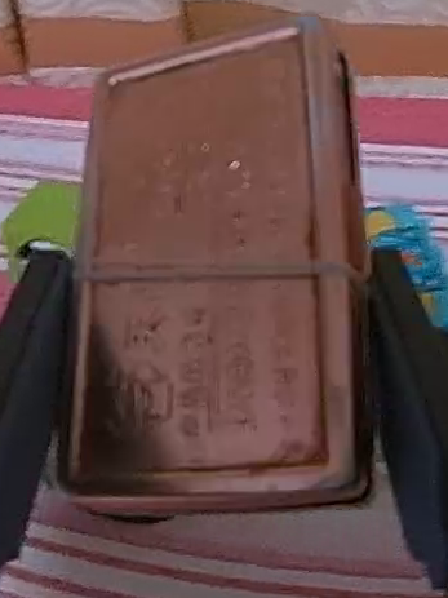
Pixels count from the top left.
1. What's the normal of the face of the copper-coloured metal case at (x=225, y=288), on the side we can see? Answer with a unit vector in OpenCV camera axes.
x=-0.30, y=-0.30, z=-0.90
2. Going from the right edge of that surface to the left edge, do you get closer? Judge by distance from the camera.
No.
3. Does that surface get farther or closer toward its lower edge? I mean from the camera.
Closer.
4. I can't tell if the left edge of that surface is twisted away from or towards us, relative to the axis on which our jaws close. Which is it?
Away.
